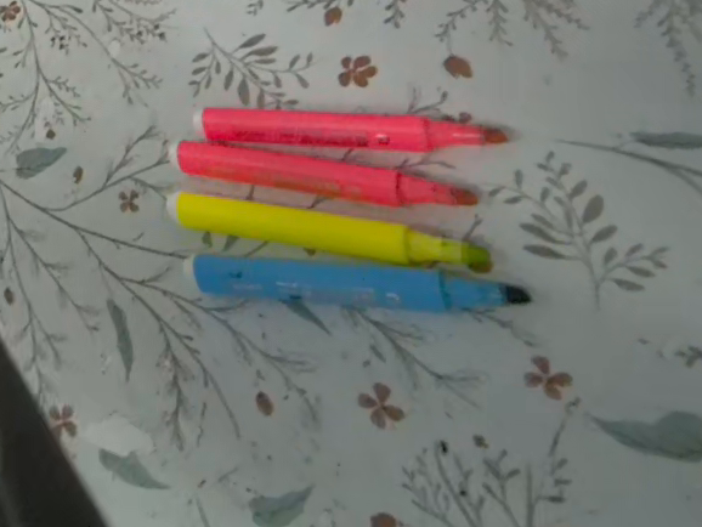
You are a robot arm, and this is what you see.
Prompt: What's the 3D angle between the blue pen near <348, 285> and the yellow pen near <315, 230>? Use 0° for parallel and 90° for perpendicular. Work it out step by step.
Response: Ends: right <531, 300>; left <194, 272>
Axis, left to right (right, down, forward): (0.98, -0.05, -0.19)
Other ends: right <489, 259>; left <169, 205>
Other axis, left to right: (0.97, 0.08, -0.24)
Result: 8°

